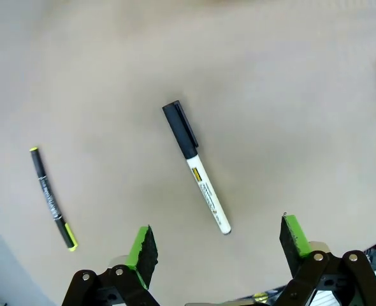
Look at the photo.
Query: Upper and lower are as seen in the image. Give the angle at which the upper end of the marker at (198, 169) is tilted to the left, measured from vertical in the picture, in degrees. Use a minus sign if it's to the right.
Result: 24
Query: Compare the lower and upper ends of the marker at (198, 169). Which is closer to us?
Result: The upper end.
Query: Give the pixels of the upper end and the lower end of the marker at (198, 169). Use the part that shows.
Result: (169, 103) and (227, 234)
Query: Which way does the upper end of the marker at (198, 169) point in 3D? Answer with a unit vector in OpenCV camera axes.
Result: [-0.39, -0.88, -0.27]
